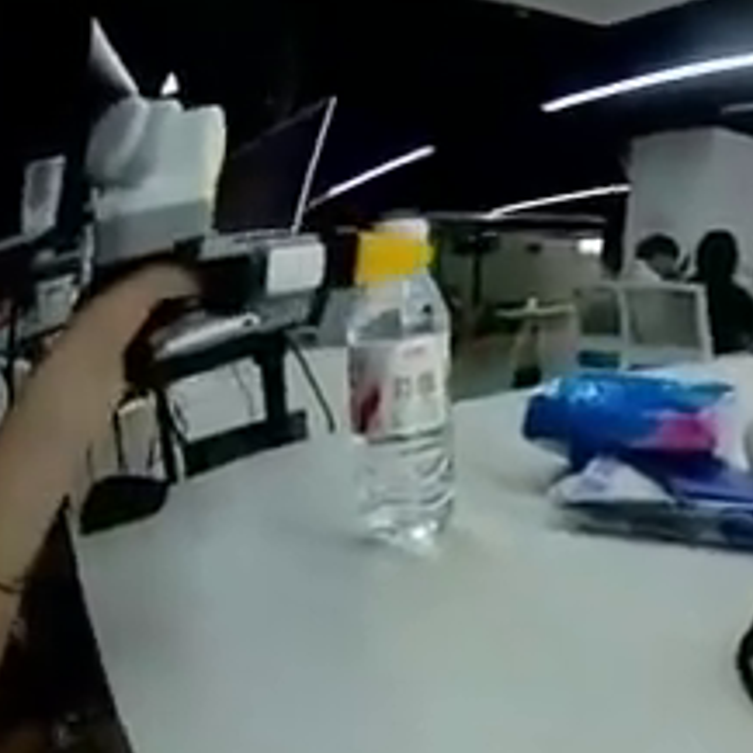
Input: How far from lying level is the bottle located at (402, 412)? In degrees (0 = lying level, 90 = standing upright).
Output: 87°
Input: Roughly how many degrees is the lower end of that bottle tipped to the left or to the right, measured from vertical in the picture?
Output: 4° right
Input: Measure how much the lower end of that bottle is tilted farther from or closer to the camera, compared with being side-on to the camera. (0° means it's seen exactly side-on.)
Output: 6° farther
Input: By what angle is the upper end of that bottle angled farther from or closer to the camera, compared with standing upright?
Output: 3° farther
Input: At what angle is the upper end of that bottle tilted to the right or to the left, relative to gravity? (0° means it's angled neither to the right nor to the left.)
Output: 0°
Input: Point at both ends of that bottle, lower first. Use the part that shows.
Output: (416, 548) and (397, 276)
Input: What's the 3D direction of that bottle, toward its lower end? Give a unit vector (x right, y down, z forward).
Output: [0.10, 0.99, 0.04]
